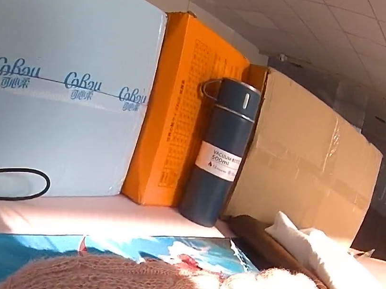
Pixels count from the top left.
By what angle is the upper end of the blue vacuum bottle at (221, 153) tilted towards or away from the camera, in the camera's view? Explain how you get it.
Ends: upper (243, 83); lower (194, 221)
Axis, lower to upper (right, down, forward): [0.36, -0.93, -0.09]
Result: towards by 5°

